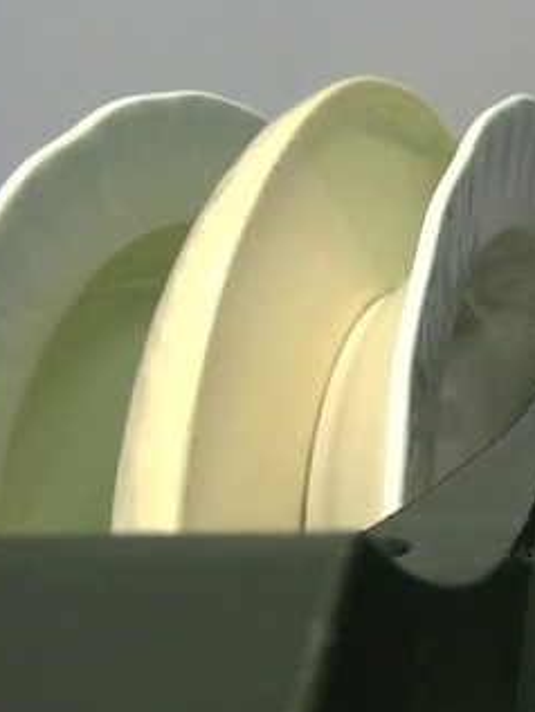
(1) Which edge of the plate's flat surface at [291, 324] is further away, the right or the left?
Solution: the right edge
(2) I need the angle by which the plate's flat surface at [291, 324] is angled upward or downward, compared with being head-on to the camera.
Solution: upward by 2 degrees
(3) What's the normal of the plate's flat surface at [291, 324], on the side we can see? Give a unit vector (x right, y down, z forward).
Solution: (0.88, 0.00, -0.47)
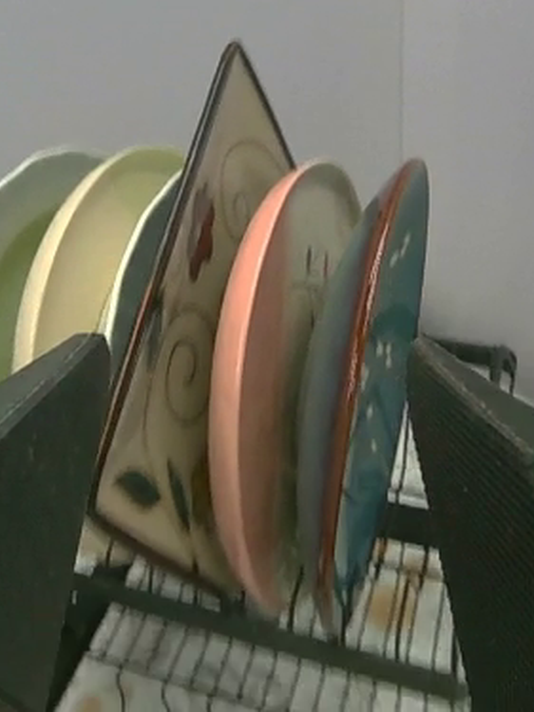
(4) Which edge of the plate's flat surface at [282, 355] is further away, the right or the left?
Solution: the right edge
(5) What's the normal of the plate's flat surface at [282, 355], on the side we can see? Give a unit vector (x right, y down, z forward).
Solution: (0.93, 0.07, -0.36)
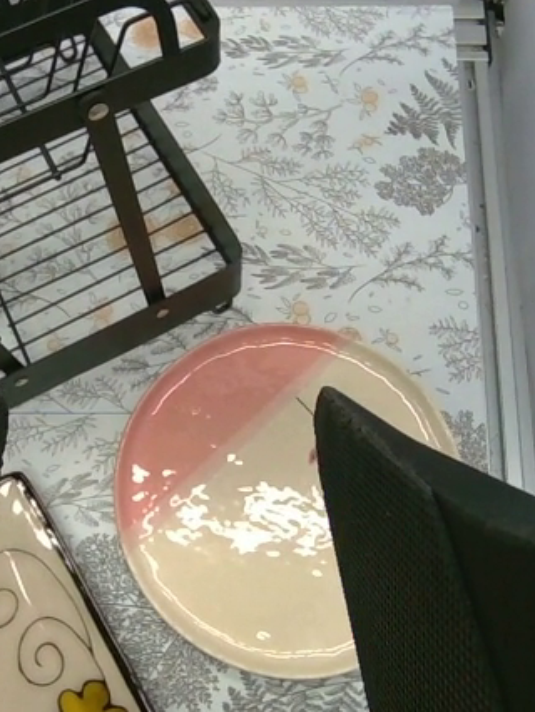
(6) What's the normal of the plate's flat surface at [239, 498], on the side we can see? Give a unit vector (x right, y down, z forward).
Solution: (0.04, -0.34, -0.94)
